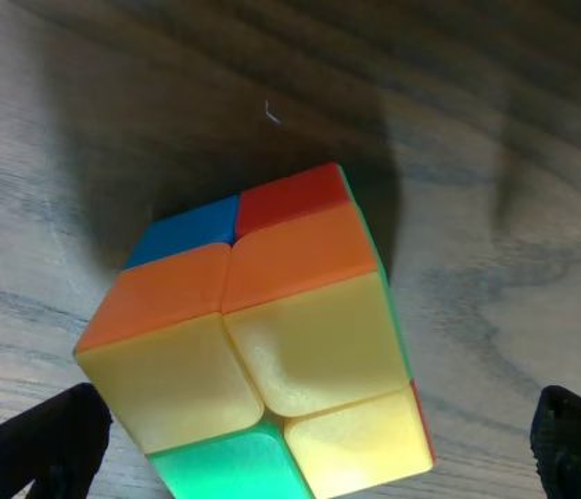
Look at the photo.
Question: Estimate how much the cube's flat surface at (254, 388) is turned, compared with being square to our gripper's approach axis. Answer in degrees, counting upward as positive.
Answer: 0

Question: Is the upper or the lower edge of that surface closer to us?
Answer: upper

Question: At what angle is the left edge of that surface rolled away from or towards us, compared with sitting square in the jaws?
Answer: towards by 3 deg

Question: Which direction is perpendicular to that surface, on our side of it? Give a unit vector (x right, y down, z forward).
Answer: [0.00, 0.44, -0.90]

